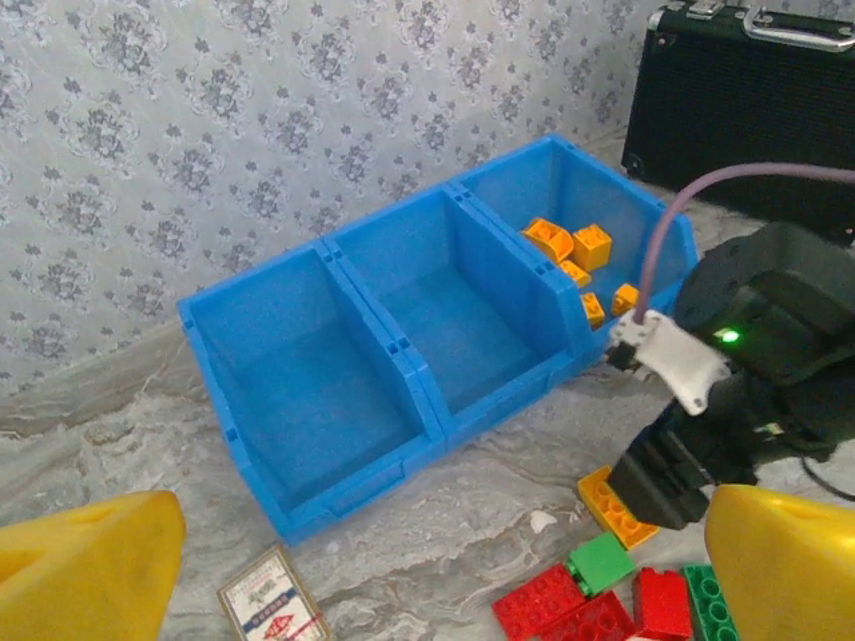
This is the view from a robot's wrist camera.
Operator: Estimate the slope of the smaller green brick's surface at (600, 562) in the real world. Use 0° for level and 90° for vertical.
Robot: 1°
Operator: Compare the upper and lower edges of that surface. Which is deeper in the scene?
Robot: upper
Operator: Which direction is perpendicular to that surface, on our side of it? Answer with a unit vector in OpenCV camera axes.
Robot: [-0.13, -0.62, -0.77]
